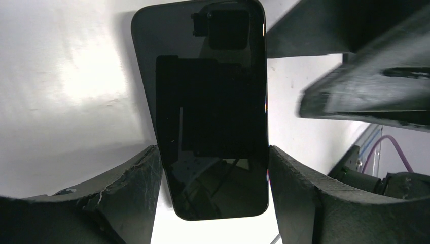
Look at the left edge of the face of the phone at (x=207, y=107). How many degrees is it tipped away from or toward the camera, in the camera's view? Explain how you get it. Normal (right, down, forward): x=0.00, y=0.27, z=-0.96
Result: away from the camera by 2 degrees
